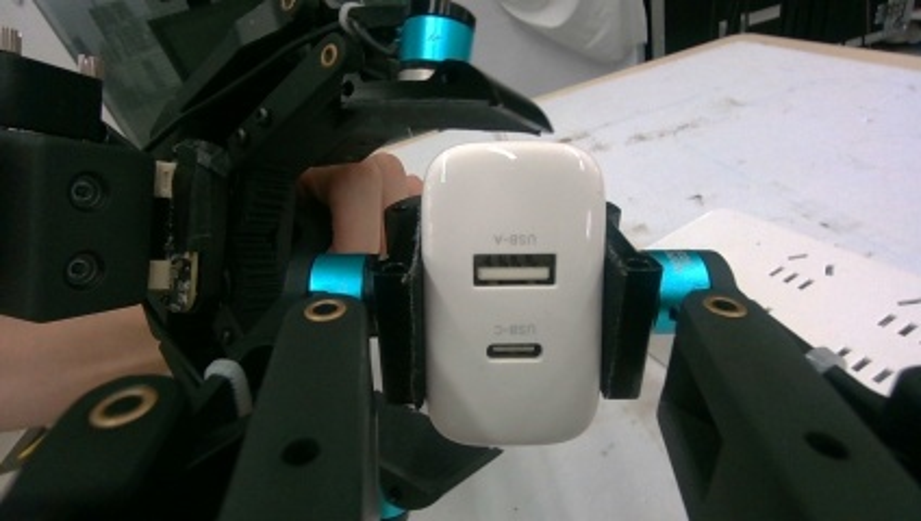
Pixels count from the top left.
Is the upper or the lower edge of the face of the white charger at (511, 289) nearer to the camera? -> Upper.
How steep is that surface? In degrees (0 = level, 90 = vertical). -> 63°.
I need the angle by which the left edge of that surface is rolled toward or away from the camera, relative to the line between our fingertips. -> 2° away.
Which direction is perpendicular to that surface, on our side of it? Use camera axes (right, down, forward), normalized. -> [-0.03, 0.11, -0.99]
